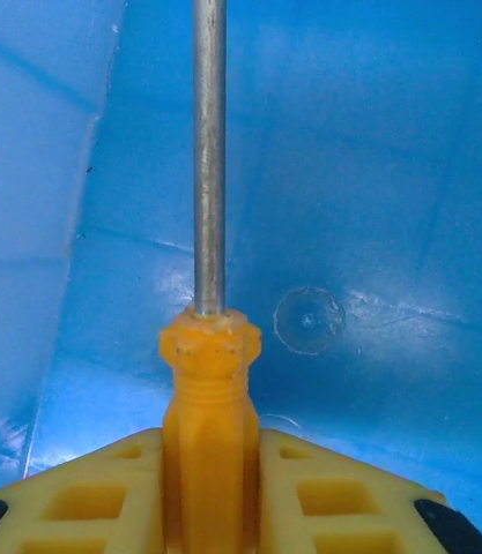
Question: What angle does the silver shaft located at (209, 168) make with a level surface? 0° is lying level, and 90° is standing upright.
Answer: 6°.

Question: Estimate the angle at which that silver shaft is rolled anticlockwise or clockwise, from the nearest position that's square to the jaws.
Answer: 0°.

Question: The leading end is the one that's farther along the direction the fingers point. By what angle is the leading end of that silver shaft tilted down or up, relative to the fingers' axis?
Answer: Up by 74°.

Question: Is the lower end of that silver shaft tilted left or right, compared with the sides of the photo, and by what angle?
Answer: 0°.

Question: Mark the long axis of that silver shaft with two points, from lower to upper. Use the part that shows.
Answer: (208, 314) and (210, 0)

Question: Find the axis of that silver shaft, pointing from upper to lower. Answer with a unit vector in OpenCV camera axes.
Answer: x=-0.02, y=0.99, z=0.16

